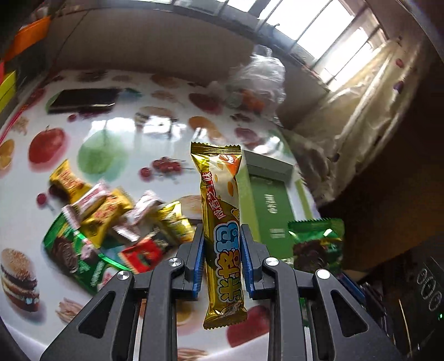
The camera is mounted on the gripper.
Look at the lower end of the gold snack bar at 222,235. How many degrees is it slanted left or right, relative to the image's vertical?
4 degrees right
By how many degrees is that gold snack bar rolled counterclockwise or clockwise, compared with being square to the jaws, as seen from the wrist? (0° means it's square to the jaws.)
5 degrees counterclockwise
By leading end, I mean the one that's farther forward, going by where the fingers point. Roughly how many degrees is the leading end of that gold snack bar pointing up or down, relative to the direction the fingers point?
66 degrees up
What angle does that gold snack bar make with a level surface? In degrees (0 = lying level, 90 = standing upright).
20 degrees
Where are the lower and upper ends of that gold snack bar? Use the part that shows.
229,328 and 215,140
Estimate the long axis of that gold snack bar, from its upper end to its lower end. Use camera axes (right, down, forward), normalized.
[0.07, 0.98, -0.19]
